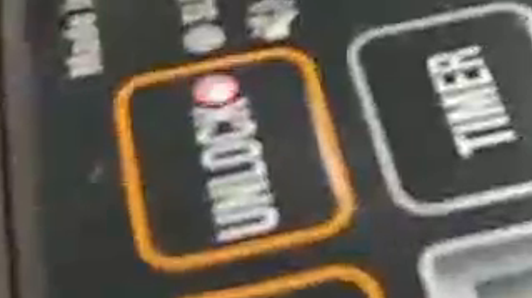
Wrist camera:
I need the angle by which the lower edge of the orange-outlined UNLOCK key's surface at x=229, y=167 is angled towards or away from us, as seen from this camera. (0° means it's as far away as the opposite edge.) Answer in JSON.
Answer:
{"direction": "towards", "degrees": 40}
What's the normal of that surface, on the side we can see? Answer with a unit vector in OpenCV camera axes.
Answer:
[-0.14, -0.65, -0.75]
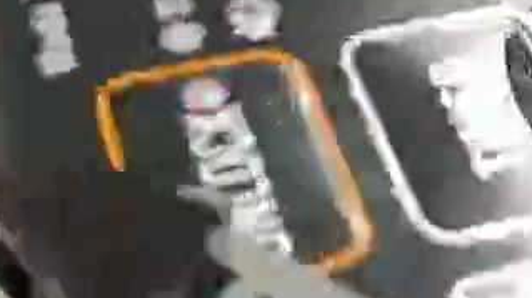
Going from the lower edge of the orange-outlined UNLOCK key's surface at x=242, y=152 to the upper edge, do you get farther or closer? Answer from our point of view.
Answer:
Farther.
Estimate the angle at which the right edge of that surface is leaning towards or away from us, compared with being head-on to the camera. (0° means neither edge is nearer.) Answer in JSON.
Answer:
{"direction": "away", "degrees": 2}
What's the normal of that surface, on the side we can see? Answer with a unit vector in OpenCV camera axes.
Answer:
[0.04, -0.62, -0.79]
